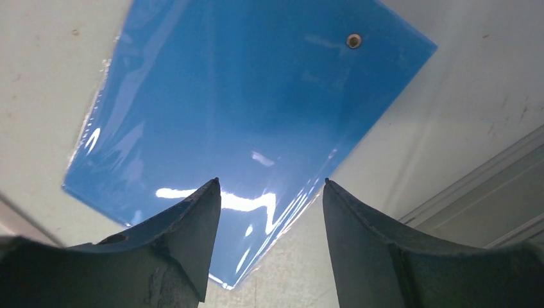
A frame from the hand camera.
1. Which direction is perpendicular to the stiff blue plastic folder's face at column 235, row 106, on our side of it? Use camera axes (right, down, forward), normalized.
x=-0.09, y=0.31, z=-0.94
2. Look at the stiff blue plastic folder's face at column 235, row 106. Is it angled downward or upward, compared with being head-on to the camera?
Downward.
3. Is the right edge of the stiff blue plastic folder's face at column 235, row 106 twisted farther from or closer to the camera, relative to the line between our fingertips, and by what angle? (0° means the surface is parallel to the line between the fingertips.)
Closer to the camera by 5 degrees.
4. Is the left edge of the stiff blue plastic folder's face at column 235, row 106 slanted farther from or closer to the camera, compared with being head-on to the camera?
Farther from the camera.
